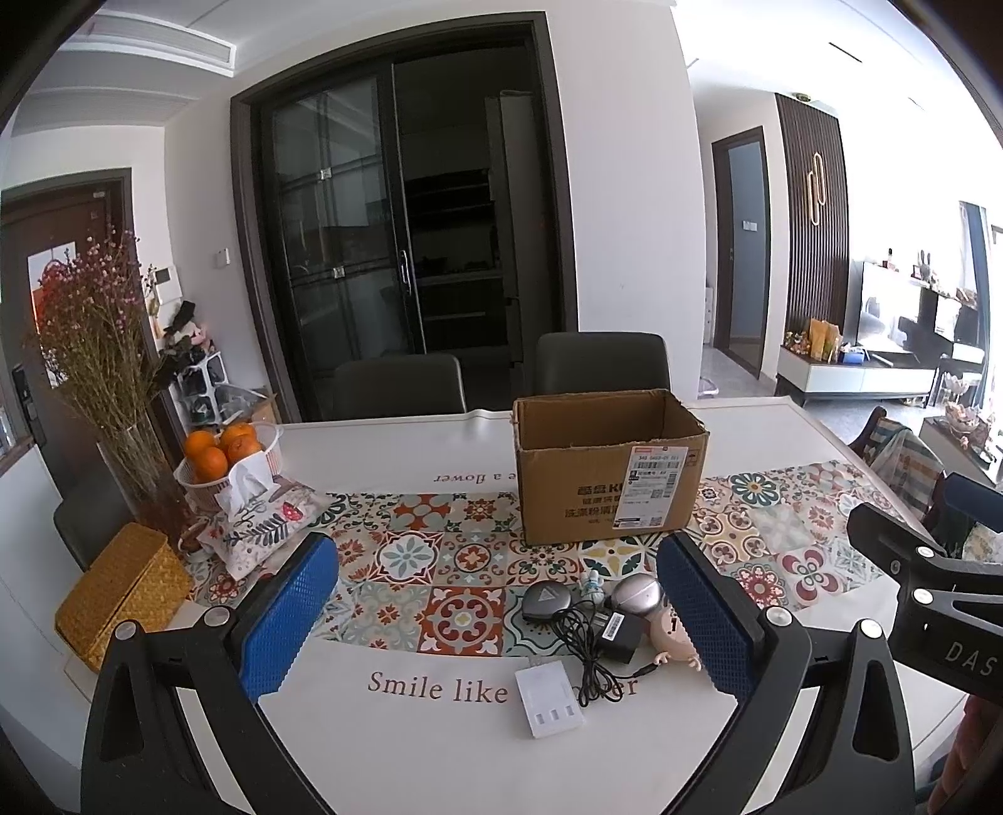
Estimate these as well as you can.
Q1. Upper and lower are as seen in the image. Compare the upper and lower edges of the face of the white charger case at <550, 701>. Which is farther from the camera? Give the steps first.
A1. Normal (right, down, forward): x=-0.08, y=-0.90, z=-0.44
Result: Upper

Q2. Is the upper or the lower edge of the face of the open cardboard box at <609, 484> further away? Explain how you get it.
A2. Normal (right, down, forward): x=-0.01, y=0.43, z=-0.90
Result: Lower

